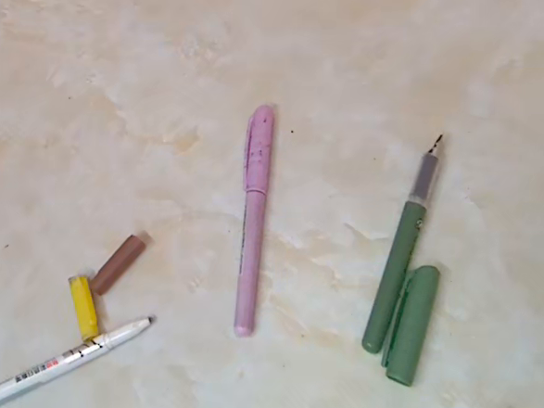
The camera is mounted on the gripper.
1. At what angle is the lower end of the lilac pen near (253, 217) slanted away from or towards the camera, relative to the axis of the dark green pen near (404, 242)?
3° towards.
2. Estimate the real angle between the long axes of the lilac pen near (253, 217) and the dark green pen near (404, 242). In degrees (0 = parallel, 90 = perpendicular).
18°.
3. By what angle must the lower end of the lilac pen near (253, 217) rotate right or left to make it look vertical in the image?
Turn it 5° right.
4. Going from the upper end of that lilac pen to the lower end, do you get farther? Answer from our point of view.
No.
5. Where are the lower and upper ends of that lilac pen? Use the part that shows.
(244, 337) and (263, 104)
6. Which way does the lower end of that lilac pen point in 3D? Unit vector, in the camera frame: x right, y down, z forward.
(-0.08, 0.94, -0.33)
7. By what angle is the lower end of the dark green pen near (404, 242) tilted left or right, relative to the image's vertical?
18° left.
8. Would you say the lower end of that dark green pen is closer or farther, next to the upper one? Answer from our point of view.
Closer.
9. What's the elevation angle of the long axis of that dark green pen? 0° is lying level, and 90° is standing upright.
0°.
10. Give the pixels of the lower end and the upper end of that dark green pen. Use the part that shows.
(369, 352) and (438, 134)
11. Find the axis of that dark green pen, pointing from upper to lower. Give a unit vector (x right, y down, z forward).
(-0.38, 0.88, -0.28)
